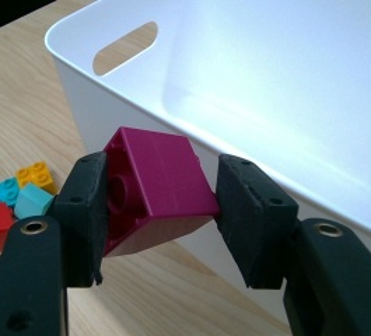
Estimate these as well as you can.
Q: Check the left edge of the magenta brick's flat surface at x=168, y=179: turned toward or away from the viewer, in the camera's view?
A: Toward
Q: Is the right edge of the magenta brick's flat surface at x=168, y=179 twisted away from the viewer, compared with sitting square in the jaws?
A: Yep
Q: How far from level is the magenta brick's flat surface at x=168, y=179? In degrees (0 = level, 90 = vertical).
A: 29 deg
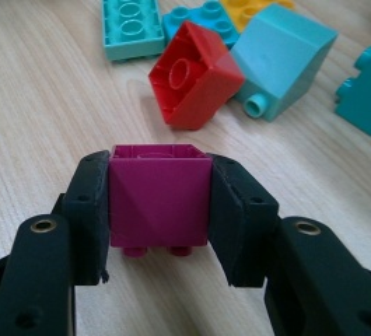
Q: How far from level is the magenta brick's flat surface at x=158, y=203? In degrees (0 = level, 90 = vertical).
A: 38 deg
